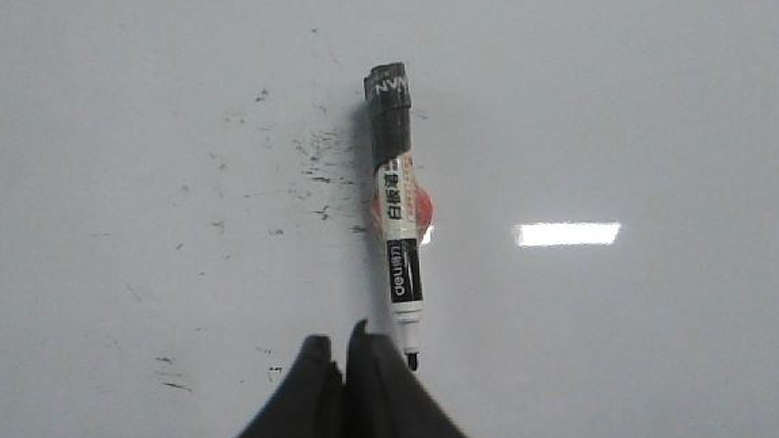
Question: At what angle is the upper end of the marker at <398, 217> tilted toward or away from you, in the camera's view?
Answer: Away by 4 degrees.

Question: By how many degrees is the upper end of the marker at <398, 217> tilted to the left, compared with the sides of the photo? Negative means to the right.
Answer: 6

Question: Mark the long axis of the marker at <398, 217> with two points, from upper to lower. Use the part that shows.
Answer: <383, 64> and <414, 369>

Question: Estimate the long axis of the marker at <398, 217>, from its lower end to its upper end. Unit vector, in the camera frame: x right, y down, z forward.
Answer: x=-0.10, y=-0.99, z=0.07

